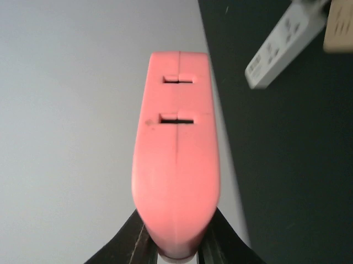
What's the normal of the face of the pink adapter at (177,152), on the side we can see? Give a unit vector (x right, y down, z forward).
[0.03, -0.52, -0.85]

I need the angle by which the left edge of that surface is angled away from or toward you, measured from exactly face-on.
2 deg toward

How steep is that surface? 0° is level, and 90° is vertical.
83 deg

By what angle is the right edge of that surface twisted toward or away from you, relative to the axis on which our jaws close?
3 deg away

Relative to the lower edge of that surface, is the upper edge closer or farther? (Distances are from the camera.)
Farther

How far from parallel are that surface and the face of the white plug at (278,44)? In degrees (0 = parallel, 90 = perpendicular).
83 deg

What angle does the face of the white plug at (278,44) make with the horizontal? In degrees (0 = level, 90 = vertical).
2 deg

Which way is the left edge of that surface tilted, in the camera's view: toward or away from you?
Away

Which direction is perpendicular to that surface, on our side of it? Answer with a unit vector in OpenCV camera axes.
[-0.95, 0.15, -0.27]

